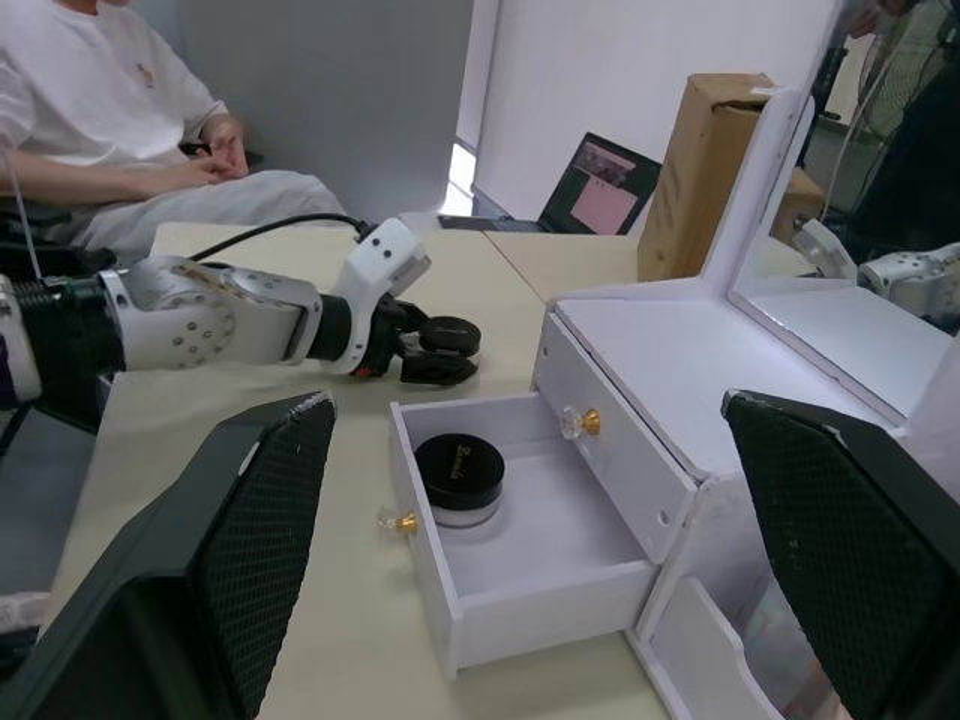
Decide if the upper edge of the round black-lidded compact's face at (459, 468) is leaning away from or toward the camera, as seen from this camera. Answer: Away from the camera.
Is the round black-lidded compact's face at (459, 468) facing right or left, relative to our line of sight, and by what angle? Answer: 10 degrees right.
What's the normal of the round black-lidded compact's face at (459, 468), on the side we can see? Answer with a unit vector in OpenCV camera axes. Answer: [0.14, -0.82, -0.55]
